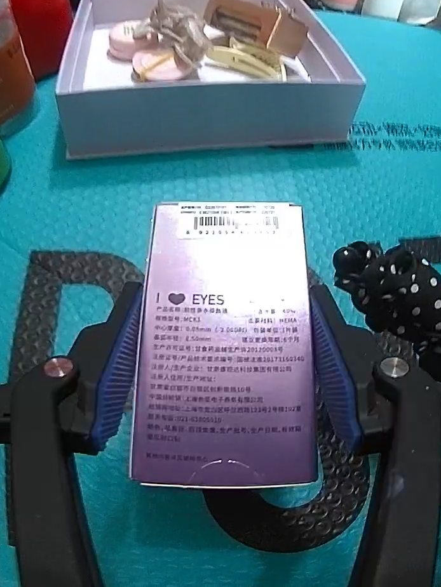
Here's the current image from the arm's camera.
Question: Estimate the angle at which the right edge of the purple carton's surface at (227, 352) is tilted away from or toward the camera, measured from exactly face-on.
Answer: away by 4°

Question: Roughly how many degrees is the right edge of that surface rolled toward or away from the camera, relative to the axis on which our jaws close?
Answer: away by 2°

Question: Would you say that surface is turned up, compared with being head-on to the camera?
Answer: yes

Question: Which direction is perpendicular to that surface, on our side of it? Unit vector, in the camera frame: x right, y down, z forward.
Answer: (0.05, -0.33, -0.94)

